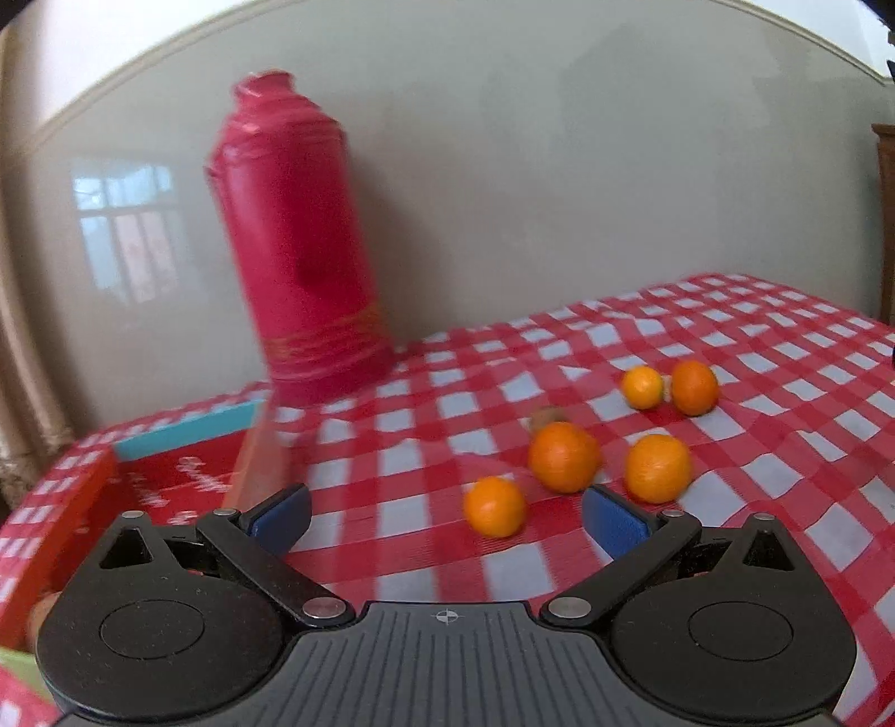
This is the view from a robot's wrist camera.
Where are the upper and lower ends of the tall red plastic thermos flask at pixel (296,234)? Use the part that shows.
(266,72) and (340,397)

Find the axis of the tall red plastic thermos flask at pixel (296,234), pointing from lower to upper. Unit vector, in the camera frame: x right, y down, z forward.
[-0.17, -0.92, -0.36]

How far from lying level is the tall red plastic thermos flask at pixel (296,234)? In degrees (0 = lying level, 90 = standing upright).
88°

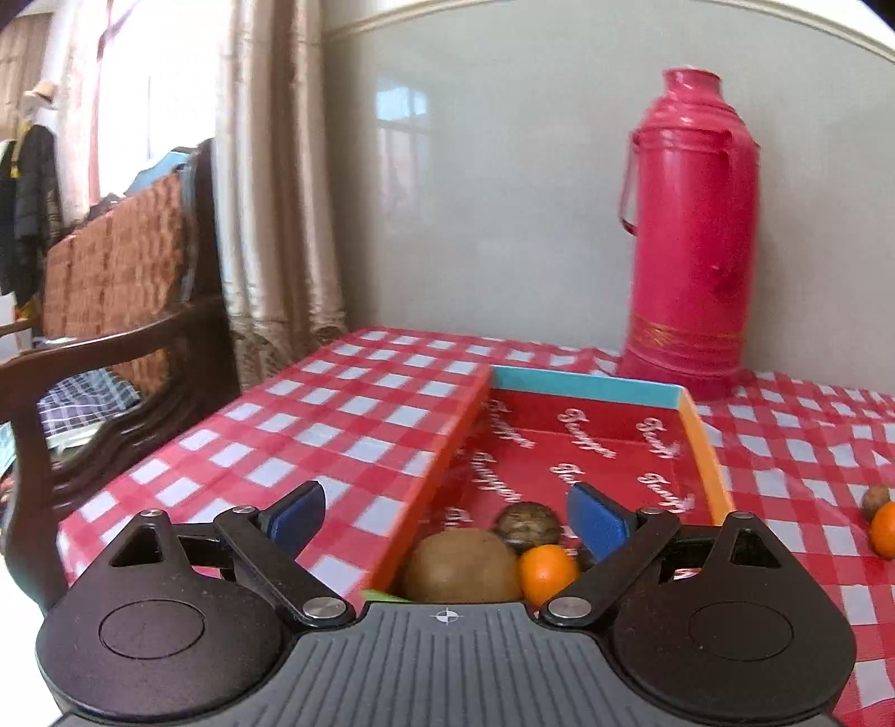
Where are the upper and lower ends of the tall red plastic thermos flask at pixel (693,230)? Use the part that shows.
(684,68) and (675,393)

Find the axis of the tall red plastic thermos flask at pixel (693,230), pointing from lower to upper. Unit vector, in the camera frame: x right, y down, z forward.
[-0.06, -0.93, -0.37]

